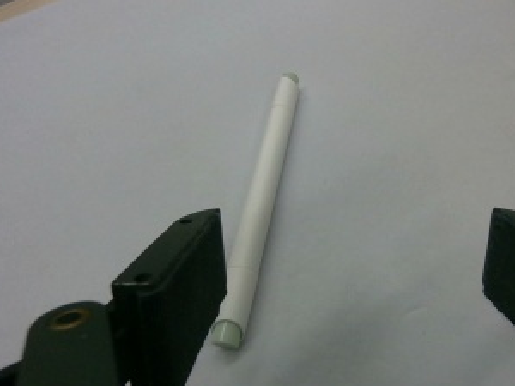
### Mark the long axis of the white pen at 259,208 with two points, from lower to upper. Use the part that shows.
226,348 and 292,73

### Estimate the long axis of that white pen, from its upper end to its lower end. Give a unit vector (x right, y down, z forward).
(-0.20, 0.82, -0.54)

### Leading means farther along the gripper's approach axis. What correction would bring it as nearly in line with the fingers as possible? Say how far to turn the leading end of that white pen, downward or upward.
Turn it downward by 39°.

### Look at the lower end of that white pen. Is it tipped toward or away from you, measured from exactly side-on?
Toward me.

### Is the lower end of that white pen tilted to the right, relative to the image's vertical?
No.

